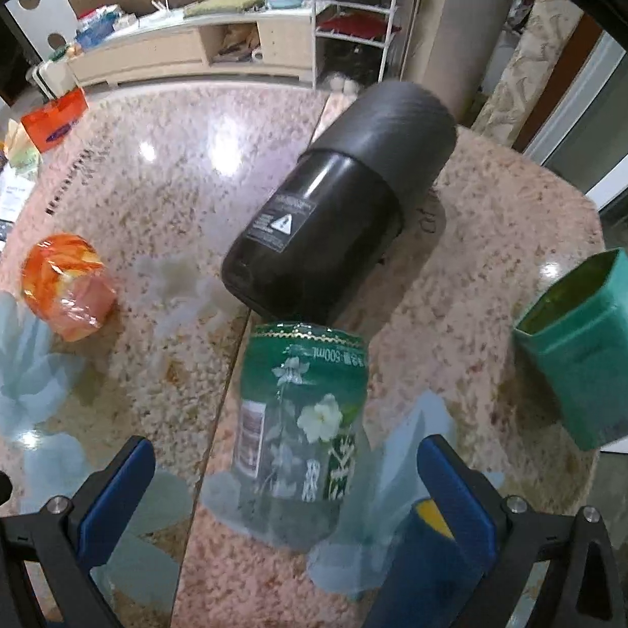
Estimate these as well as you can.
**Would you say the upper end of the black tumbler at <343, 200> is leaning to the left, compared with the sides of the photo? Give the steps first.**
Ends: upper <425, 89>; lower <263, 317>
Result: no

